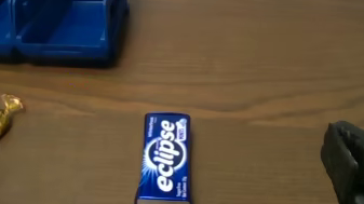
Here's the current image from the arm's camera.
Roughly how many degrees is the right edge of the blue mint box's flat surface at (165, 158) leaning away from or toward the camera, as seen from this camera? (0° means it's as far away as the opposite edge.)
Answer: 1° away.
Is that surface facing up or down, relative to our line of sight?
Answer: Up.
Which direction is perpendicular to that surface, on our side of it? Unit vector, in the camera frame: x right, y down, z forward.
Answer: [0.04, -0.71, -0.70]
